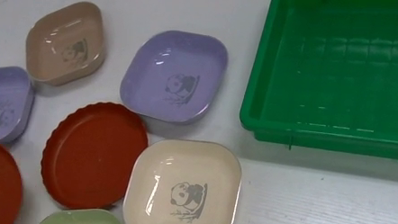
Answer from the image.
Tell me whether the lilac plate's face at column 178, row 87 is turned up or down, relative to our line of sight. up
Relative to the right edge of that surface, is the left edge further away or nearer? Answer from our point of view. further away
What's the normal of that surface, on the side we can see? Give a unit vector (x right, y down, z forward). [-0.20, -0.53, -0.83]
